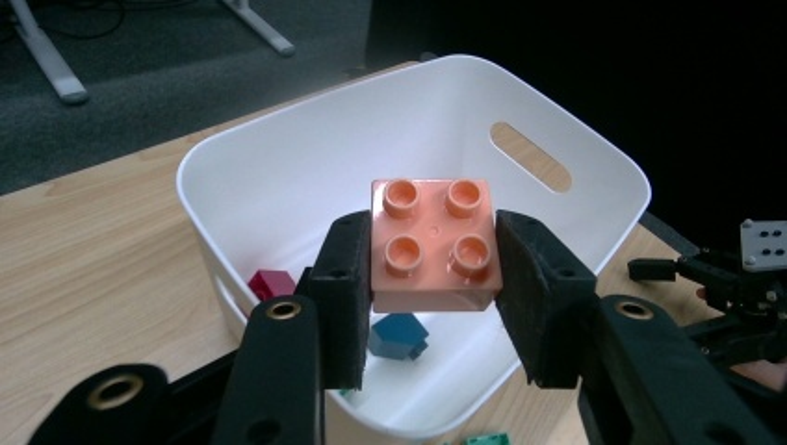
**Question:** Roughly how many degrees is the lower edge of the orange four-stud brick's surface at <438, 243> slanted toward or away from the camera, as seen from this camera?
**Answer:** 27° toward the camera

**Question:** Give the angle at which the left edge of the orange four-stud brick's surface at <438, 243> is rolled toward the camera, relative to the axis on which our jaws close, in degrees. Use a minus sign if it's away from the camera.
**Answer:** 0

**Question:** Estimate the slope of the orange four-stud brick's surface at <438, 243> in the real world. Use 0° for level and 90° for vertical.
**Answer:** 15°

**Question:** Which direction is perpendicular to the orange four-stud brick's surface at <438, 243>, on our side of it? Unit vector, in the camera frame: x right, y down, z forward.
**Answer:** x=0.01, y=-0.49, z=-0.87

